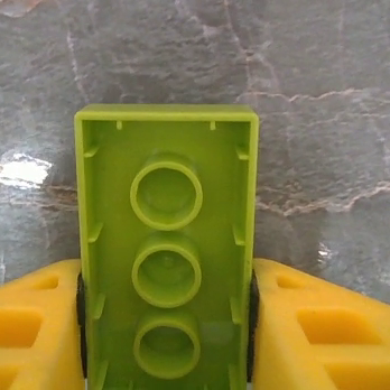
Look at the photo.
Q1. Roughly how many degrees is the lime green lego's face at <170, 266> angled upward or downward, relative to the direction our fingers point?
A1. 17° upward.

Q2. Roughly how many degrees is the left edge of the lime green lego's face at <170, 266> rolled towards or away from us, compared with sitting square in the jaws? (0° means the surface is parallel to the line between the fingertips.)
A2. 2° away from us.

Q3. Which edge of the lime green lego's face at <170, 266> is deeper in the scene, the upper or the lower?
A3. The lower edge.

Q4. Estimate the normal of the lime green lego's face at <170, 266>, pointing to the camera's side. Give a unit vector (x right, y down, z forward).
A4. [0.01, 0.32, -0.95]

